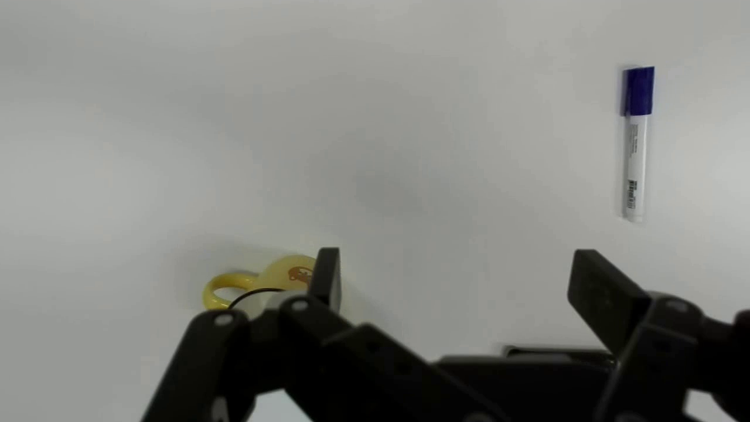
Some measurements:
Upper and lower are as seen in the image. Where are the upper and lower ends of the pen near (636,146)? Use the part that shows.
(641,67) and (632,221)
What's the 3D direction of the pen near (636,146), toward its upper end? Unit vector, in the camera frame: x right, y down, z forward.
(-0.13, -0.94, -0.30)
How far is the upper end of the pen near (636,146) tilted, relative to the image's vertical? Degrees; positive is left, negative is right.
-3
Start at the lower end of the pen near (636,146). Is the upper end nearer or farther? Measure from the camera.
Nearer.
